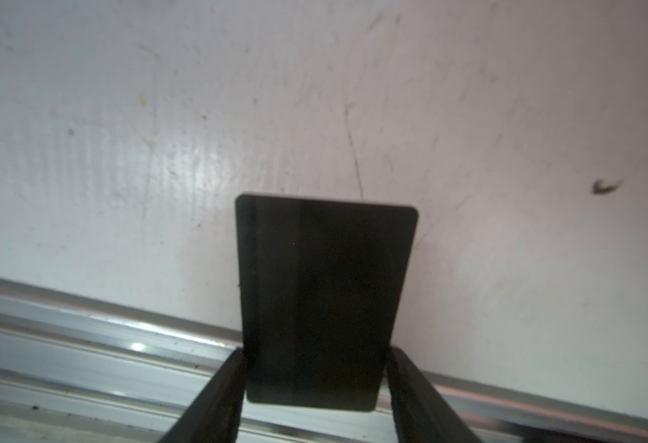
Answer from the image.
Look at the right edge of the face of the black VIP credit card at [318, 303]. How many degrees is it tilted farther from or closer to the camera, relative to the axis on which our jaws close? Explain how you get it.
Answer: Normal (right, down, forward): [0.01, 0.36, -0.93]
Line between the fingertips: [1.00, 0.00, 0.05]
Result: 2 degrees closer
